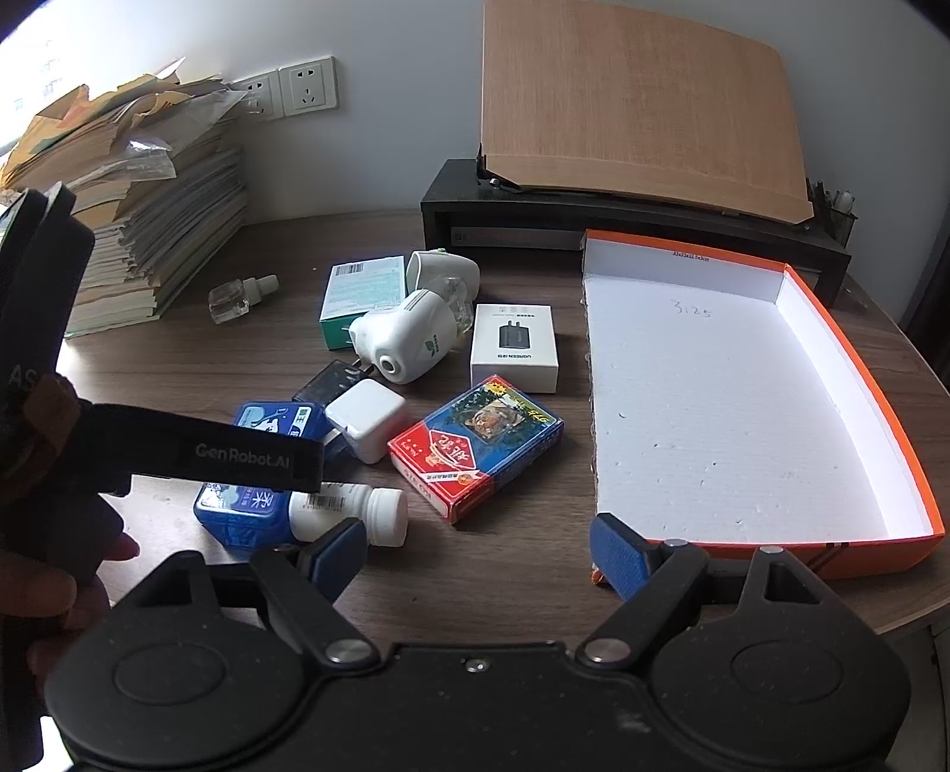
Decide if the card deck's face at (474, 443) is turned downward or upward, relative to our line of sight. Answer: upward
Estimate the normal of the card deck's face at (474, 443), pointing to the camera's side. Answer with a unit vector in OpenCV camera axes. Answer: (-0.02, -0.75, -0.66)
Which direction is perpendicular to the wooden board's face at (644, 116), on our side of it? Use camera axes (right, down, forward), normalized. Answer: (-0.08, 0.14, -0.99)
